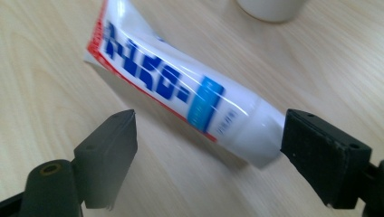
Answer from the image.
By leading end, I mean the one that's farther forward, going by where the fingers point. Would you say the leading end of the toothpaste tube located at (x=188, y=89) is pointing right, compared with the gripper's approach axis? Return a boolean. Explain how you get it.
Ends: left (x=89, y=23); right (x=280, y=151)
Axis, right to left (right, down, forward): (-0.81, -0.56, 0.15)
Fingers: (-0.01, -0.31, 0.95)
Result: False
